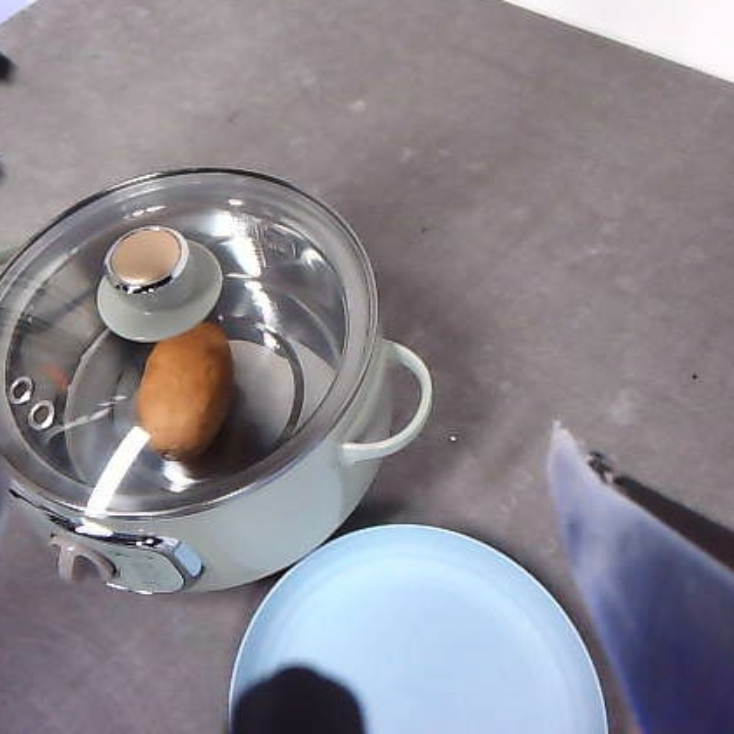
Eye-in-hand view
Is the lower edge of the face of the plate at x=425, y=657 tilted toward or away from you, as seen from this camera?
toward
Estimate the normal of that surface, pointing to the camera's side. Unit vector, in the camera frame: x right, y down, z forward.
x=-0.05, y=-0.47, z=-0.88
